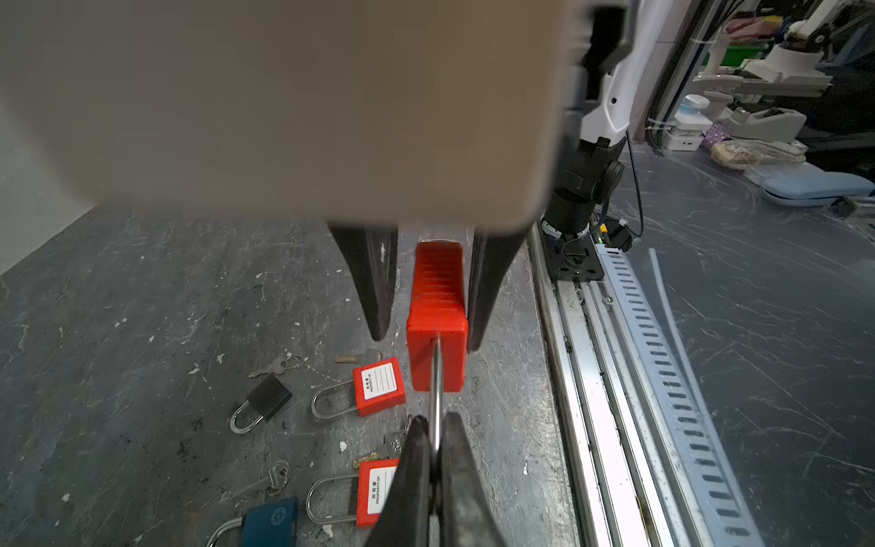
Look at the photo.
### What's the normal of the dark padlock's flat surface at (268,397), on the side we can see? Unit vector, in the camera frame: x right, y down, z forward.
[-0.02, -0.70, -0.71]

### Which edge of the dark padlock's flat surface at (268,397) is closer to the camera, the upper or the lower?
The lower edge.

